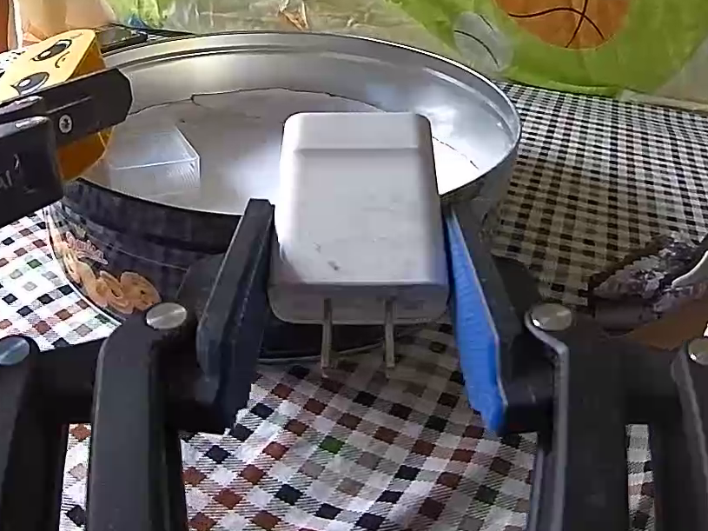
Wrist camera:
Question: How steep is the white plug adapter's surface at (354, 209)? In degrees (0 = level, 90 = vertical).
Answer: 27 degrees.

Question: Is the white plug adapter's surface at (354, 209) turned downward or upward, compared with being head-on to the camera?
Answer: Up.

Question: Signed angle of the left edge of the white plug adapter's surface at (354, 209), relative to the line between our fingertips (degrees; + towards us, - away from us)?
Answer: 0

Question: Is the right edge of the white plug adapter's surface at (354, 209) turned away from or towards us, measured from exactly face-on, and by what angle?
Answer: 0 degrees.

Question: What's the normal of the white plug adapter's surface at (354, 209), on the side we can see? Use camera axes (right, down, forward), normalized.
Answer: (0.00, -0.43, -0.90)

